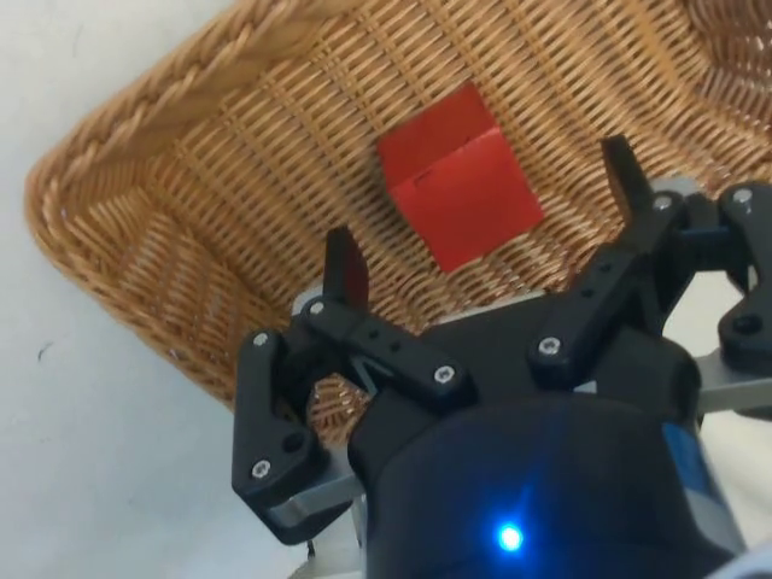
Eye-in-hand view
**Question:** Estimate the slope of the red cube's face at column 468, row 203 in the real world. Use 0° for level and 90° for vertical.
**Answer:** 6 degrees

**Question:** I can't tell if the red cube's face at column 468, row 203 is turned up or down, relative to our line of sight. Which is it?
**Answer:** Down

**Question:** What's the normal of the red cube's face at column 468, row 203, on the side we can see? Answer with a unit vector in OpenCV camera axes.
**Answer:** (0.10, 0.62, -0.78)

